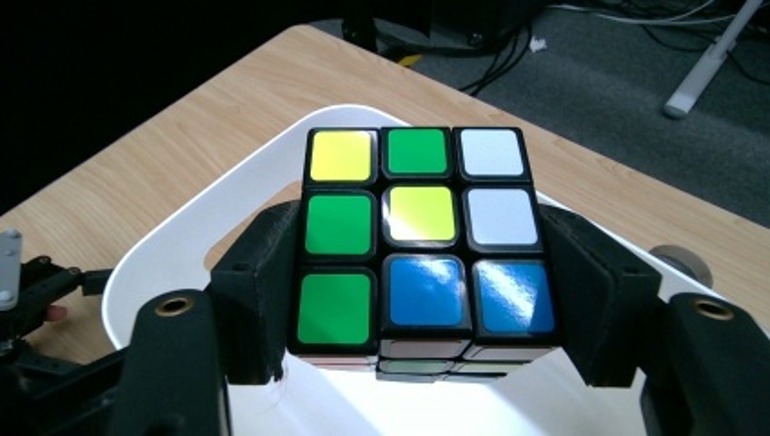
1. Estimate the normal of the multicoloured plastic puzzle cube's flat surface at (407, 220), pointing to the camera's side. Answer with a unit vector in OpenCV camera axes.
(-0.01, -0.47, -0.88)
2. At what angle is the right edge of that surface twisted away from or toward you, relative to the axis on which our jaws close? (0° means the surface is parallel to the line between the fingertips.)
toward me by 1°
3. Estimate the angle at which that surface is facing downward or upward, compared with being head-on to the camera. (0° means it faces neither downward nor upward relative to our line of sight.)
upward by 28°
